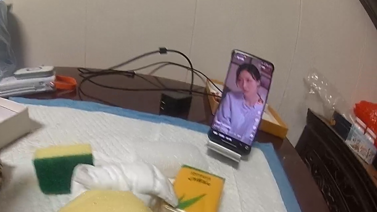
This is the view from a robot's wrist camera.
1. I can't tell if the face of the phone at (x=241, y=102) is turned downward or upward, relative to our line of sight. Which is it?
Up
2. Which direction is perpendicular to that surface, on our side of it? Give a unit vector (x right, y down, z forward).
(-0.21, -0.15, -0.97)
